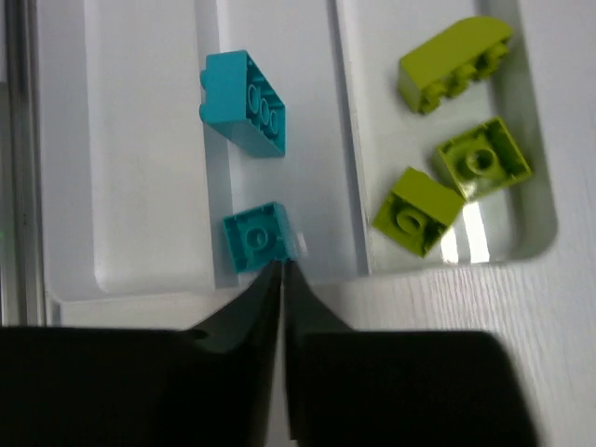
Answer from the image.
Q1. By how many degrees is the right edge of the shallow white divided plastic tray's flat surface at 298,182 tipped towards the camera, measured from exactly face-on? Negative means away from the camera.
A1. 14

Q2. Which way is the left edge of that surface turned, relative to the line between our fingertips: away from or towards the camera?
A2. Away

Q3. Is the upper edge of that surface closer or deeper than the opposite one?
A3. Deeper

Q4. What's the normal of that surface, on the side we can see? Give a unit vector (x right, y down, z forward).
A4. x=-0.23, y=-0.08, z=-0.97

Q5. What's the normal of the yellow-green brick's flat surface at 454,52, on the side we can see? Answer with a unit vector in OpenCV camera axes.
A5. x=-0.26, y=-0.08, z=-0.96

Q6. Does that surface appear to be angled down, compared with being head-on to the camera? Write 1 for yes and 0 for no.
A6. 0

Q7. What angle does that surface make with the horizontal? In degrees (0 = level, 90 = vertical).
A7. 1 degree

